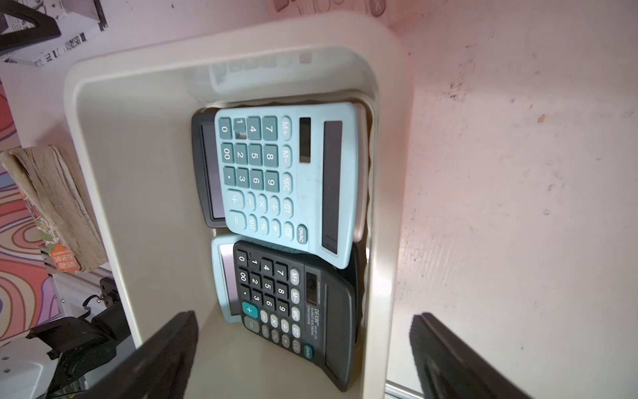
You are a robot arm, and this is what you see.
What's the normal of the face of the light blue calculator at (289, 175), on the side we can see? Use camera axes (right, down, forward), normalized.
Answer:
[-0.38, 0.29, -0.88]
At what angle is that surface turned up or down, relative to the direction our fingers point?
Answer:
up by 8°
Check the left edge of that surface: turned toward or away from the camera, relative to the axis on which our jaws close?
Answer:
away from the camera
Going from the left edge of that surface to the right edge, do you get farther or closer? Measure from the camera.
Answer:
closer
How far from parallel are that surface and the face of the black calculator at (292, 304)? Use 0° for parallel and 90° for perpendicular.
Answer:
2°
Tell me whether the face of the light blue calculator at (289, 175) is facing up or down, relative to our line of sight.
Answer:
down
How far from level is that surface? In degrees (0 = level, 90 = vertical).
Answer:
7°
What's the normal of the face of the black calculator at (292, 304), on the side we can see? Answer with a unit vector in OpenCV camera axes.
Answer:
[-0.40, 0.26, -0.88]
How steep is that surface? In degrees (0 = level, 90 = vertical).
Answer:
8°
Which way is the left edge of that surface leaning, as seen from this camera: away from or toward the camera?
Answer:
away from the camera
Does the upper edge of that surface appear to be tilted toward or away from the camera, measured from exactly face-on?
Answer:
toward the camera
